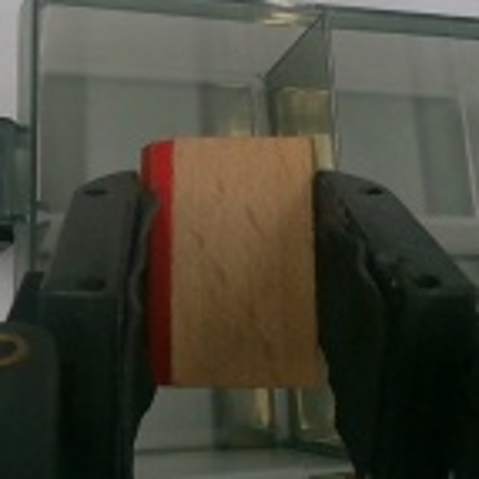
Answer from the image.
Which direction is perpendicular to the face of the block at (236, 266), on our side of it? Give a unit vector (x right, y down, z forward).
x=0.10, y=-0.16, z=-0.98
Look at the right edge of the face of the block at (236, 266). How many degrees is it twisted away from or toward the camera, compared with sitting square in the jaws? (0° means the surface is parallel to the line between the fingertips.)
0 degrees
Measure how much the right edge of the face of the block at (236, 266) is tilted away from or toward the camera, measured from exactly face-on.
5 degrees away
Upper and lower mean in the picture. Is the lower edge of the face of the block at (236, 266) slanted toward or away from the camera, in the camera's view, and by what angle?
7 degrees toward
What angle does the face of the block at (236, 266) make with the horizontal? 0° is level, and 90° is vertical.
13 degrees
